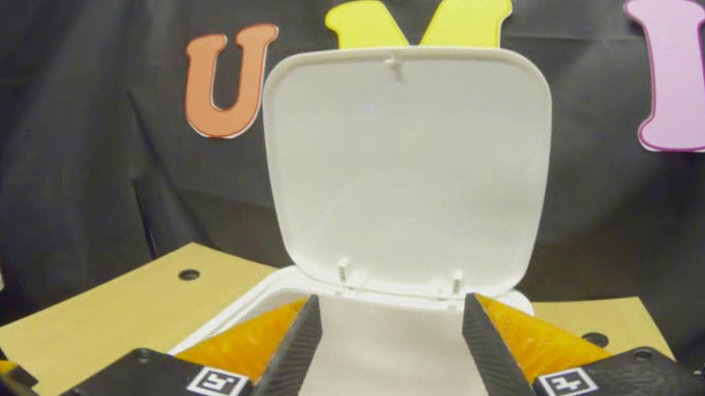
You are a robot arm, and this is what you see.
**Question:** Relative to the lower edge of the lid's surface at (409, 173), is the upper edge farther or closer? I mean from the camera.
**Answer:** Closer.

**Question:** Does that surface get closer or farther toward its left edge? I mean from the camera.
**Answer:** Farther.

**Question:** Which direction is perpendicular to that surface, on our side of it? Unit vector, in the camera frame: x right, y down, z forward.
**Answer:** x=-0.37, y=0.38, z=-0.85

